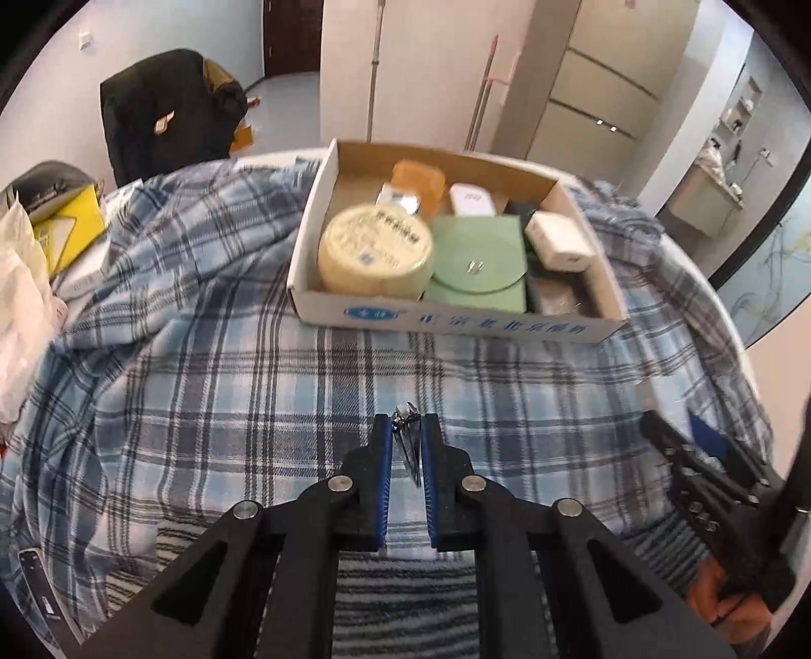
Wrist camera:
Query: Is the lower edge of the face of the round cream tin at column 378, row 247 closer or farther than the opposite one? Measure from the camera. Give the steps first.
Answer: Normal (right, down, forward): [0.14, -0.49, -0.86]
Result: closer
